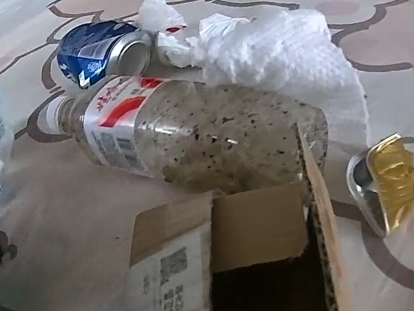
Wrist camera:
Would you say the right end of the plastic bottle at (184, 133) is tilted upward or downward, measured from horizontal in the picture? down
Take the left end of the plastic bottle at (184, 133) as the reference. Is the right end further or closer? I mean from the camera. closer
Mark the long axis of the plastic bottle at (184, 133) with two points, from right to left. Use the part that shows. (324, 159) and (44, 115)
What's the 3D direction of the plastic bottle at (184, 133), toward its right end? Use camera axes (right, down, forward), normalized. [0.88, 0.17, -0.45]
